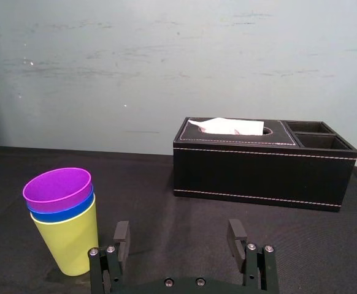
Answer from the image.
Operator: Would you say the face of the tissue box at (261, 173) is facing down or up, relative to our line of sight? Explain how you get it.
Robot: Normal (right, down, forward): [-0.18, 0.42, -0.89]
Result: Down
